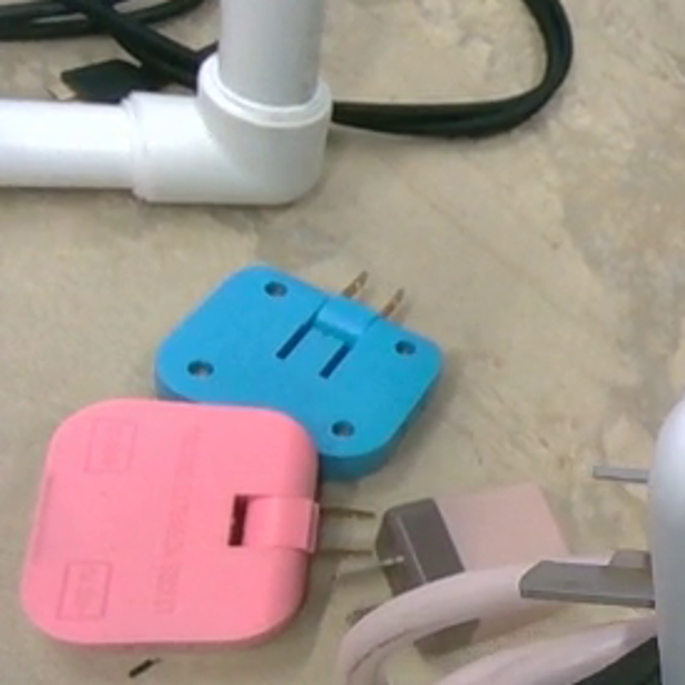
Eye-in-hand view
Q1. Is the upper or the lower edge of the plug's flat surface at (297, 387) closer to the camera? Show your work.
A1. Normal (right, down, forward): [0.10, -0.57, -0.82]
Result: lower

